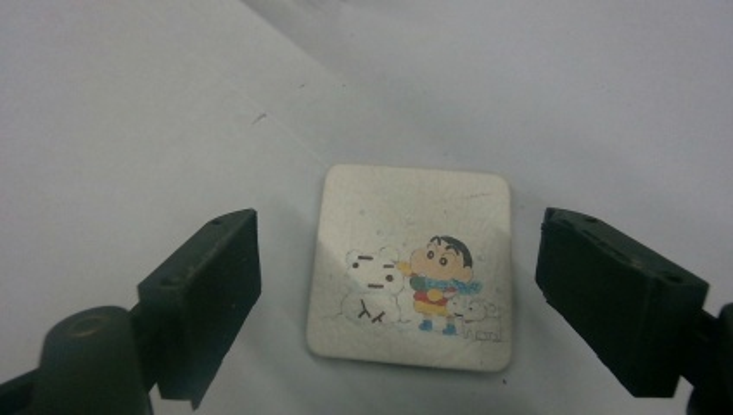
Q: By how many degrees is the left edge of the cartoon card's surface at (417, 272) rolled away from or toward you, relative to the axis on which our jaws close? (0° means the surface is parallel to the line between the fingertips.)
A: 2° away
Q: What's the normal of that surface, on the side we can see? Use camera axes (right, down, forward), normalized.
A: [-0.03, -0.28, -0.96]
